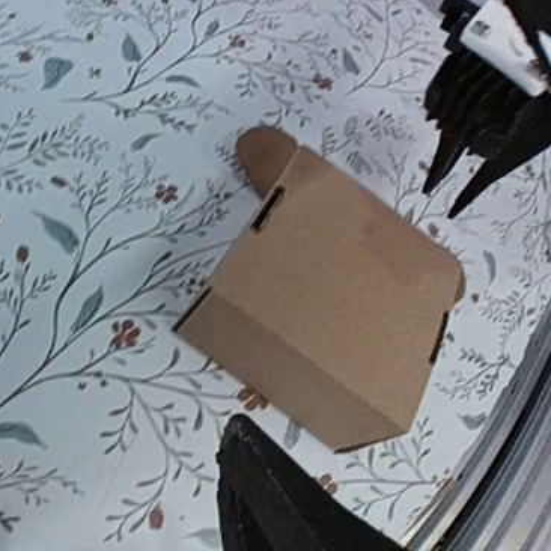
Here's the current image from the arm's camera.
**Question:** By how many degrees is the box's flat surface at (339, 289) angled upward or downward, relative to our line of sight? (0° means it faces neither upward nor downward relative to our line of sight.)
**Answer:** Up by 26°

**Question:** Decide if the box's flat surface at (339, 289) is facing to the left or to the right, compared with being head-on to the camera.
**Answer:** Right

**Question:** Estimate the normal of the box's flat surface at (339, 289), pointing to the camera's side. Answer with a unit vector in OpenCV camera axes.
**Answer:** x=0.41, y=-0.40, z=-0.82

